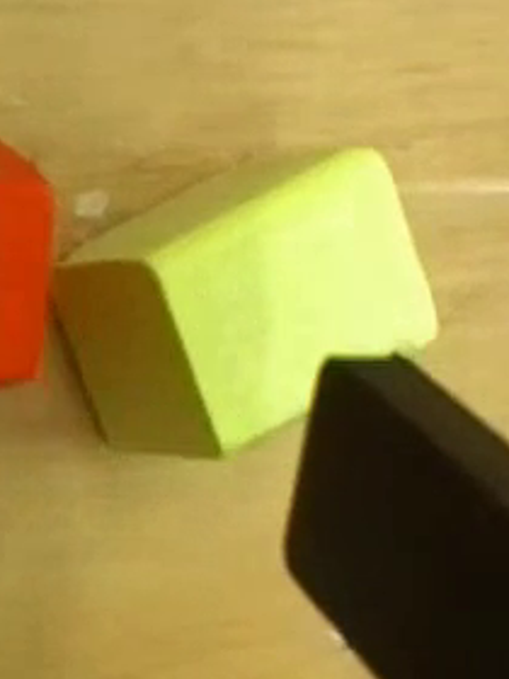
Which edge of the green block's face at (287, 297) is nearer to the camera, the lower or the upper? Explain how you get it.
Normal (right, down, forward): (0.53, 0.16, -0.83)
Result: the upper edge

